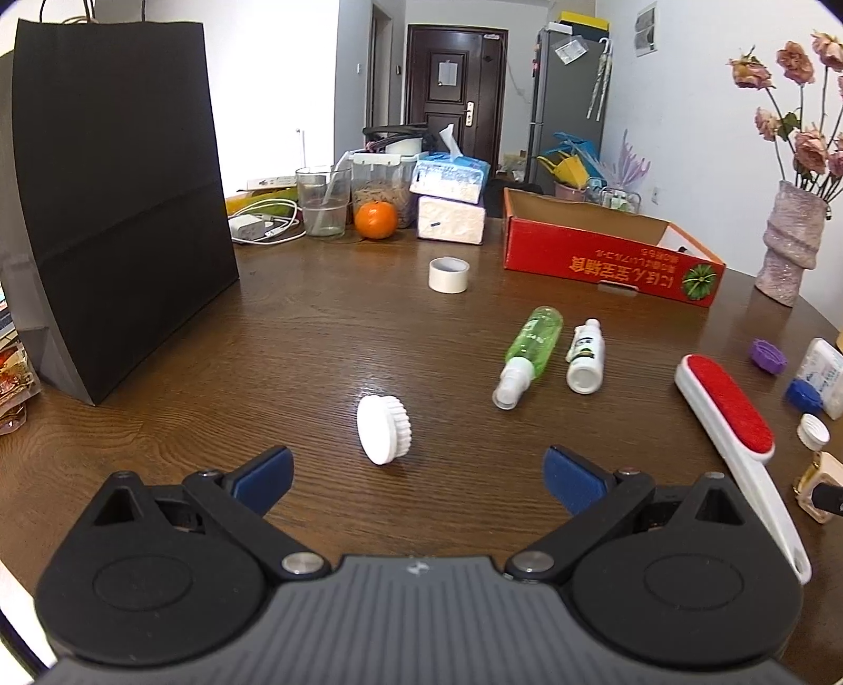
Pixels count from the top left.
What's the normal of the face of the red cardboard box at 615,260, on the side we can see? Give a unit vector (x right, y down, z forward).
x=-0.17, y=0.57, z=-0.80
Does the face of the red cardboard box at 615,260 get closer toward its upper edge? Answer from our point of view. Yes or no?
Yes
